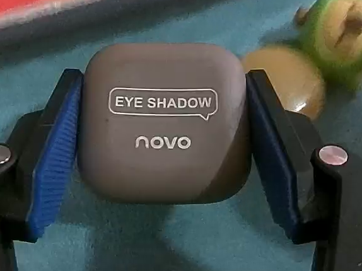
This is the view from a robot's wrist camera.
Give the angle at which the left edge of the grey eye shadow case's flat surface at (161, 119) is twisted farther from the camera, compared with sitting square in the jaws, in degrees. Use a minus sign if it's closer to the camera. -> -2
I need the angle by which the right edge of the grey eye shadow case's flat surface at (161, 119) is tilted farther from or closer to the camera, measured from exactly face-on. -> farther from the camera by 2 degrees
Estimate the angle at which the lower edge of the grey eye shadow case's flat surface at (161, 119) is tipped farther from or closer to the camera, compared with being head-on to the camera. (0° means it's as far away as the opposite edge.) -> closer to the camera by 16 degrees
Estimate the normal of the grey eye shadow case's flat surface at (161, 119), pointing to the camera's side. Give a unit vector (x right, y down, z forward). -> (0.09, -0.23, -0.97)
